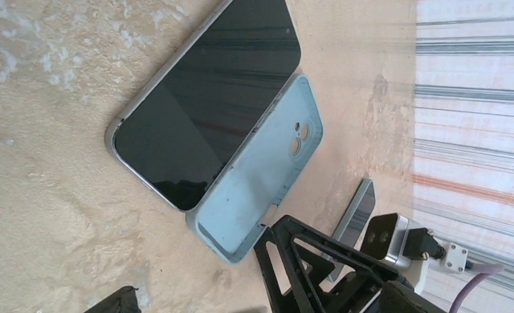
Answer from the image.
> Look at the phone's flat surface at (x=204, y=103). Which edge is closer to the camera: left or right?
Left.
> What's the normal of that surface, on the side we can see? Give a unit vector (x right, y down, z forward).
[0.76, 0.22, -0.61]
